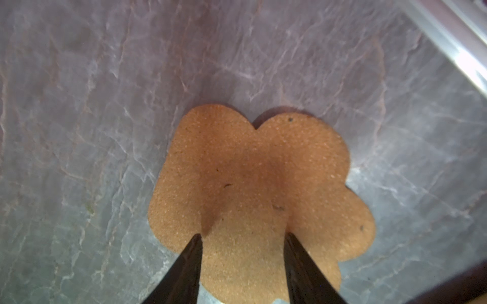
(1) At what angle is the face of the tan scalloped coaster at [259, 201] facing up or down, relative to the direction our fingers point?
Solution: 17 degrees up
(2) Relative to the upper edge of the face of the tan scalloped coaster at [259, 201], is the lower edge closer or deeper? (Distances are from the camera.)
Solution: deeper
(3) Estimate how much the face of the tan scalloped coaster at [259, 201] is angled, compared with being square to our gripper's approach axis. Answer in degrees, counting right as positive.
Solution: -7
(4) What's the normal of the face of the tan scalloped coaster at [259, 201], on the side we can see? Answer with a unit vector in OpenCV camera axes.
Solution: [-0.10, 0.17, -0.98]
